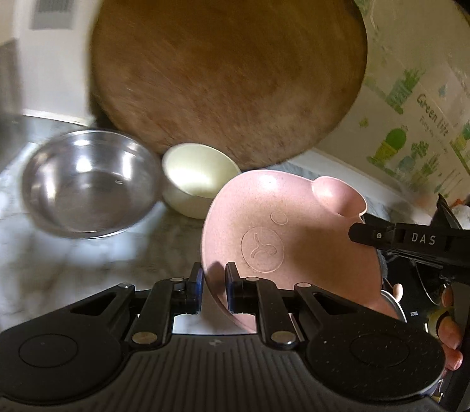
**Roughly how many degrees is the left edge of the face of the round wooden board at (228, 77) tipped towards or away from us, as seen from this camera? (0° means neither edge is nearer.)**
Towards by 7°

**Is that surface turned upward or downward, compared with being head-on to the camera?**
Down

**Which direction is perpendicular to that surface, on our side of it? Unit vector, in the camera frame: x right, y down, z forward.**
(0.11, 0.80, -0.59)

